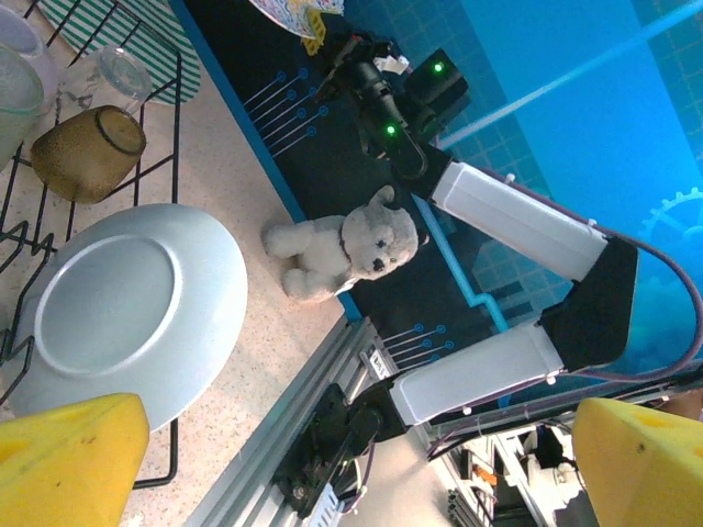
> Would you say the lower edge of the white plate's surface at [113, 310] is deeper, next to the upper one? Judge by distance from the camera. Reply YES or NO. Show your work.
Normal (right, down, forward): [-0.17, -0.48, -0.86]
Result: NO
